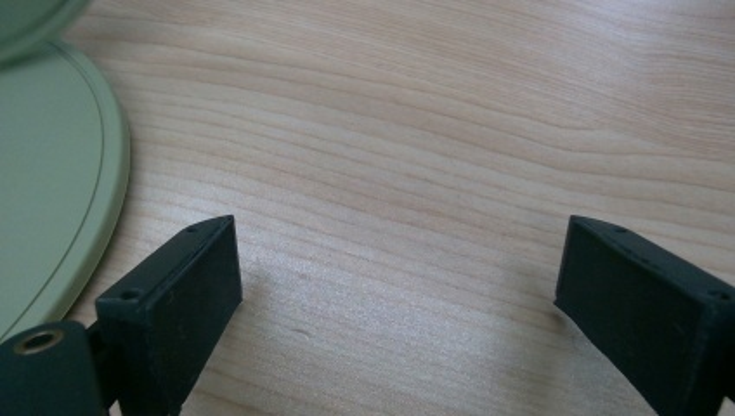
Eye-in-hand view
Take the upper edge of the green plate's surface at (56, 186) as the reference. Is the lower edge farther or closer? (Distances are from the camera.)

Closer.

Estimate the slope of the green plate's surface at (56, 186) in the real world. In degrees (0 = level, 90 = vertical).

2°.

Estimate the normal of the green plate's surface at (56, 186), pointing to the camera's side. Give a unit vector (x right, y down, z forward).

(0.07, -0.47, -0.88)

